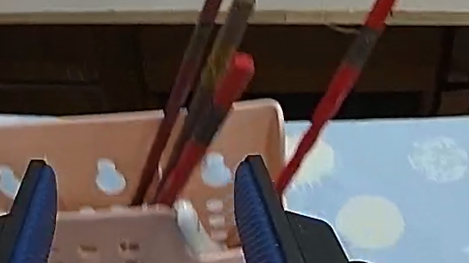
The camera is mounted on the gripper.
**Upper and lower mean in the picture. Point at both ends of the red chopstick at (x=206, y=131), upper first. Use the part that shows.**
(x=250, y=55) and (x=160, y=206)

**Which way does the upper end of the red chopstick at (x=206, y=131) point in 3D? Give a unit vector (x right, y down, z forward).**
x=0.42, y=-0.67, z=-0.62

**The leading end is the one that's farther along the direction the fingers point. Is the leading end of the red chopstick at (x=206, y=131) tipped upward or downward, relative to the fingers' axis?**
Downward.

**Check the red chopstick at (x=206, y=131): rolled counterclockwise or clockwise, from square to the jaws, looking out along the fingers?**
Clockwise.

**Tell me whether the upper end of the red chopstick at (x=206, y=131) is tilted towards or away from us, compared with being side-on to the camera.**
Towards us.

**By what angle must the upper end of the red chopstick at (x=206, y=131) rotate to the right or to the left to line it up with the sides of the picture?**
Turn it 31° to the left.

